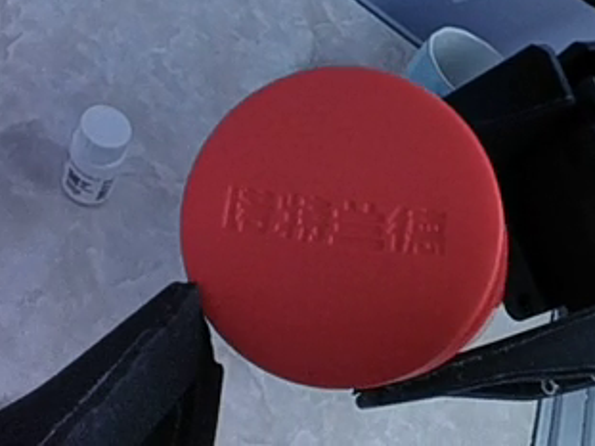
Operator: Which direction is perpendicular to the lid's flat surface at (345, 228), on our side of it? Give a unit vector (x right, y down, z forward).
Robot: (-0.30, -0.13, -0.95)
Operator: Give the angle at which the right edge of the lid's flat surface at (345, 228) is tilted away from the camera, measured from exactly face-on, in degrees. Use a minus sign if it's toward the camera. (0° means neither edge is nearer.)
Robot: -14
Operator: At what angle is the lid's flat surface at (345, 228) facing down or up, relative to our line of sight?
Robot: up by 7 degrees
